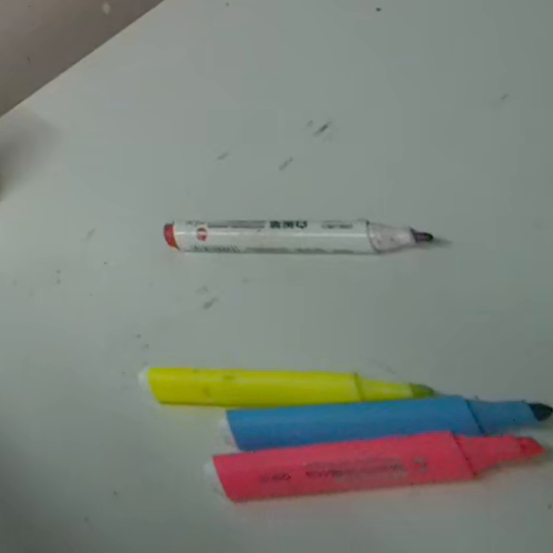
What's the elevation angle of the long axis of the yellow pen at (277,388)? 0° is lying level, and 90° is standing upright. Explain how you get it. Ends: left (144,387); right (431,390)
Axis, right to left (right, down, forward): (-0.96, 0.20, 0.18)
Up: (-0.27, -0.70, -0.66)
Result: 0 degrees
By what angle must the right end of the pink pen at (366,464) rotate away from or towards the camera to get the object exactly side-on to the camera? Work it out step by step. Ends: right (543,447); left (215,480)
Axis, left to right (right, down, forward): (0.94, -0.33, -0.02)
Result: turn it away from the camera by 1 degree
